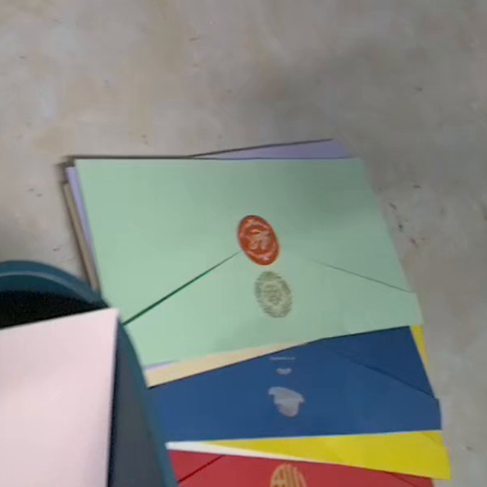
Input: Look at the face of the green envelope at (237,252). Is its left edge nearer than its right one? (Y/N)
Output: Y
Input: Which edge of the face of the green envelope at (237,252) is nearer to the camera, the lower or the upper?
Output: Lower
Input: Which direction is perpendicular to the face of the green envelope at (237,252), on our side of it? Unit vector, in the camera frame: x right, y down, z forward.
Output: [0.61, -0.34, -0.71]
